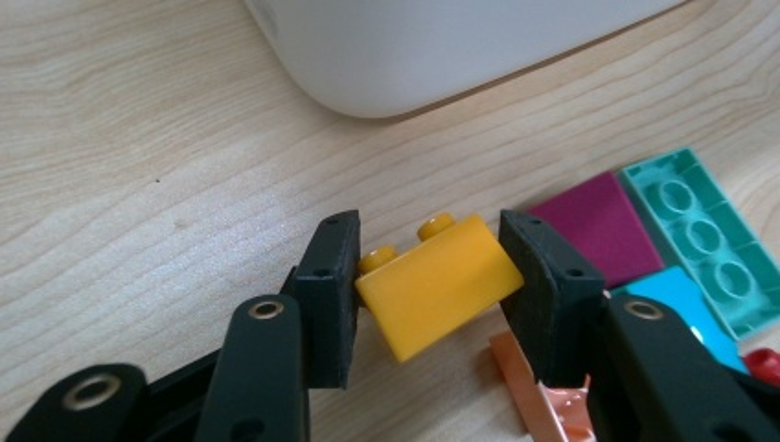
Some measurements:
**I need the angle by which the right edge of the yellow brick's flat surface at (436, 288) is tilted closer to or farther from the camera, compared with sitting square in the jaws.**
0 degrees

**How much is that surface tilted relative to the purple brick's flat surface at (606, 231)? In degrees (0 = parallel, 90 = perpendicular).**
35 degrees

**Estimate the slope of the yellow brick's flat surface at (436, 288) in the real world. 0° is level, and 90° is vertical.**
7 degrees

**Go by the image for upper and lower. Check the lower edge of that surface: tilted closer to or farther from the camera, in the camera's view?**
closer to the camera

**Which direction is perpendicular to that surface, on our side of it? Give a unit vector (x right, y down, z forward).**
[-0.01, -0.36, -0.93]

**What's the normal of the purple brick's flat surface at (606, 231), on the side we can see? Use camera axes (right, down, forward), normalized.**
[-0.56, -0.15, -0.81]

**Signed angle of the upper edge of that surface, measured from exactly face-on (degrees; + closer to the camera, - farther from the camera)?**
-8

